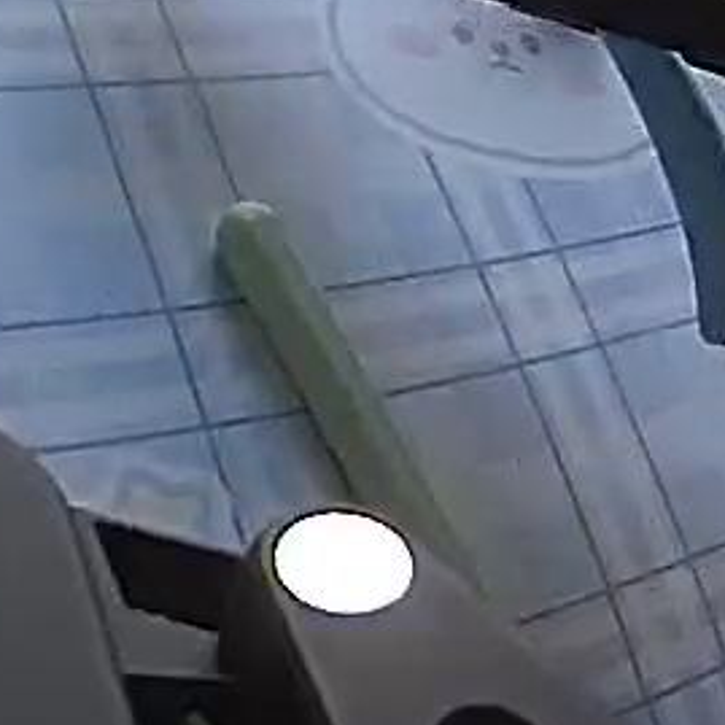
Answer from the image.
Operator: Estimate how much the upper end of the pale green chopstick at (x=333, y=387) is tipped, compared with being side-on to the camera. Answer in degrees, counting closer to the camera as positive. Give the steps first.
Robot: Ends: upper (x=220, y=213); lower (x=441, y=562)
Axis, lower to upper (right, down, forward): (-0.56, -0.81, 0.18)
Result: -10
